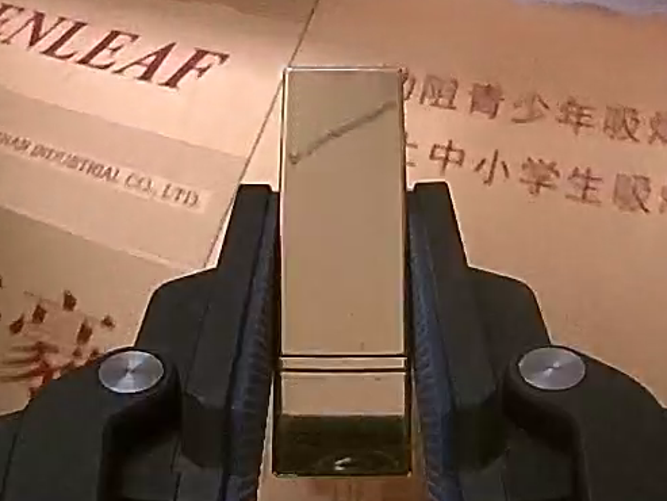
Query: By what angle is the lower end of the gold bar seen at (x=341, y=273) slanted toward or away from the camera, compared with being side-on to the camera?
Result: 23 degrees toward.
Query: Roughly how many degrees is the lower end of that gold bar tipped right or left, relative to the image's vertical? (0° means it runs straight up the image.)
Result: 1 degree left.
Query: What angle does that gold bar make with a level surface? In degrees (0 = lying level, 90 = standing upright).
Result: 7 degrees.
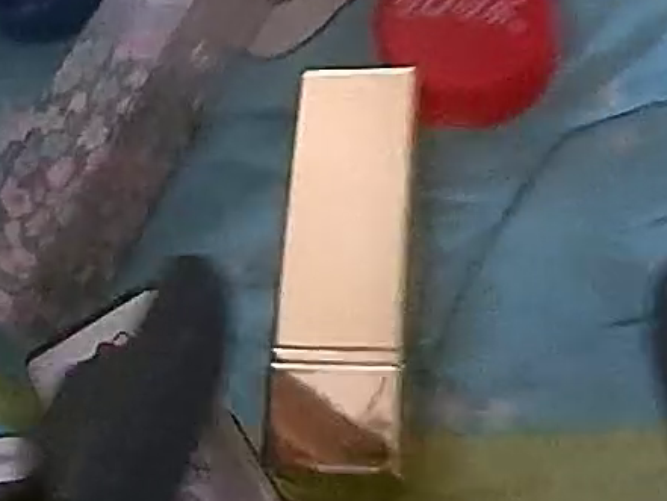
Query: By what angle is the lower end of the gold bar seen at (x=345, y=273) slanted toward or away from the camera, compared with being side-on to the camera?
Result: 20 degrees toward.
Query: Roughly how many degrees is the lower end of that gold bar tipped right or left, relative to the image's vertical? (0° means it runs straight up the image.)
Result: 3 degrees left.
